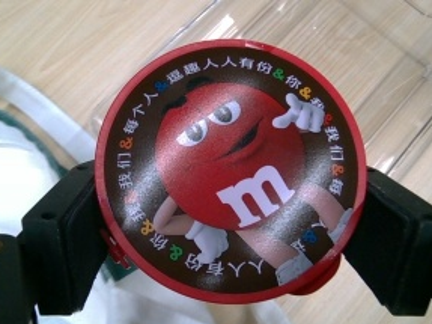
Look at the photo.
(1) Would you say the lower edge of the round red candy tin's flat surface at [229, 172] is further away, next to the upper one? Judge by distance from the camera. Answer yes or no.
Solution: No
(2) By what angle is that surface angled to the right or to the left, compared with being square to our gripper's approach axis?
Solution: 1 degree right
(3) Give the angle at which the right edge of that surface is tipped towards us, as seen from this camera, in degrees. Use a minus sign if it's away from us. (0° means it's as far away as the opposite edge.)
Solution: -6
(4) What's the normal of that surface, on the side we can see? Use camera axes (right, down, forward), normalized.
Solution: [0.06, -0.17, -0.98]
